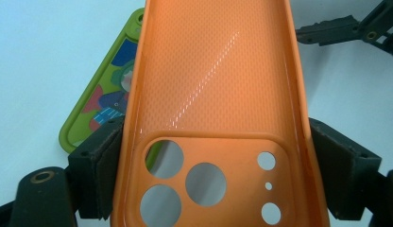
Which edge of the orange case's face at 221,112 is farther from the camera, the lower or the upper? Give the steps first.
Normal (right, down, forward): (0.00, -0.37, -0.93)
Result: upper

